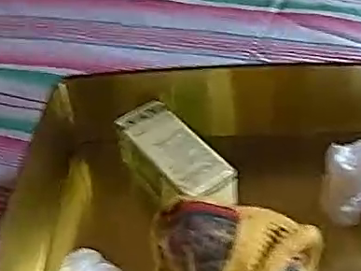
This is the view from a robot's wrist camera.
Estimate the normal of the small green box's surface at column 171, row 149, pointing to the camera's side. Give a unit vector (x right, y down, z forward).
(-0.03, -0.73, -0.68)
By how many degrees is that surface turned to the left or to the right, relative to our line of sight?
4° to the left.
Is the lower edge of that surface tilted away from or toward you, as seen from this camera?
Toward me.
